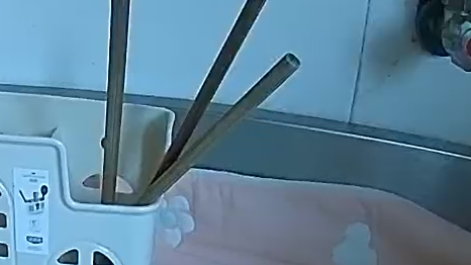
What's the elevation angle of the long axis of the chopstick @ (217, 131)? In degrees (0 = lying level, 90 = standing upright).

53°

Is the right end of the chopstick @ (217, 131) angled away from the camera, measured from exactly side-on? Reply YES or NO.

NO

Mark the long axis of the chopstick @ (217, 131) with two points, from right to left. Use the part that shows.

(296, 57) and (137, 205)

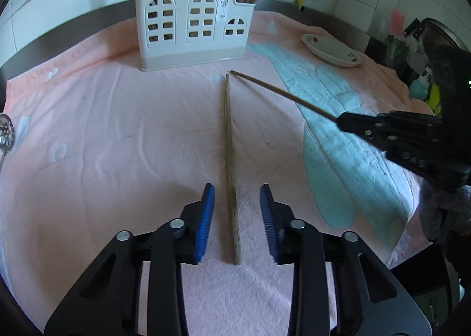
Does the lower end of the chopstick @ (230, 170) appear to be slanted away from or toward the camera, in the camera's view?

toward the camera

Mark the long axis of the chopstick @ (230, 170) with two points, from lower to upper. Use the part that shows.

(237, 265) and (225, 74)

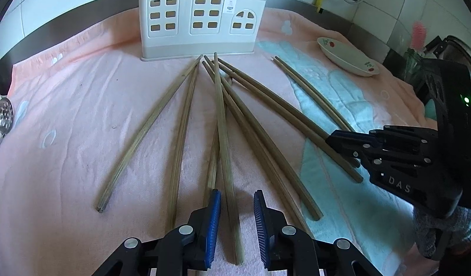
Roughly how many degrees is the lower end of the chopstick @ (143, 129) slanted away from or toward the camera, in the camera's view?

40° toward the camera

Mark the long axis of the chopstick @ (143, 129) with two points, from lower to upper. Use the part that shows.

(99, 212) and (202, 55)

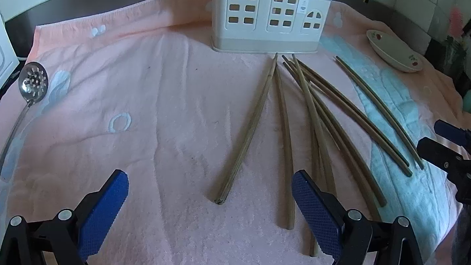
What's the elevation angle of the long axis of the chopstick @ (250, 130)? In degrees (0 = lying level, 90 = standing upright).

0°

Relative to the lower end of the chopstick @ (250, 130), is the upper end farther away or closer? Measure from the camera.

farther away

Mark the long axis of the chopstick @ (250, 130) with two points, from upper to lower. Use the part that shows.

(277, 53) and (219, 204)

